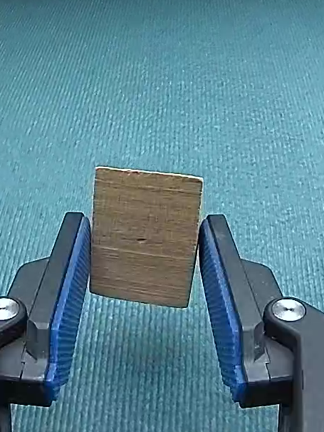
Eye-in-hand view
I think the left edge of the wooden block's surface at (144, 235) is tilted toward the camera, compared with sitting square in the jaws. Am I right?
no
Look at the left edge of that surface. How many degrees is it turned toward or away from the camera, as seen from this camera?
14 deg away
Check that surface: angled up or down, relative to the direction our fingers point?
up
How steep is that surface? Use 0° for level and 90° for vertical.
48 deg
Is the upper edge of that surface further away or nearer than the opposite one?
nearer
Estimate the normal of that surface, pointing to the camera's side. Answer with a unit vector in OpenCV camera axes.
(-0.19, 0.27, -0.94)
